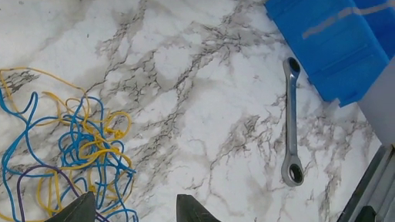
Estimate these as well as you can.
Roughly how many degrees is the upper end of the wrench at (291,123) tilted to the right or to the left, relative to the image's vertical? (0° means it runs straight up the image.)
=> 0°
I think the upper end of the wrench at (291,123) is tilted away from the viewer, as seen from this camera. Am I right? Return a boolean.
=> True
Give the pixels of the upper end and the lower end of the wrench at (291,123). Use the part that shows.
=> (291,57) and (291,186)
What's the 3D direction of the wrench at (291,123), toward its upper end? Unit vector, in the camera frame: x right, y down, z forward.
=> [0.12, -0.80, 0.58]
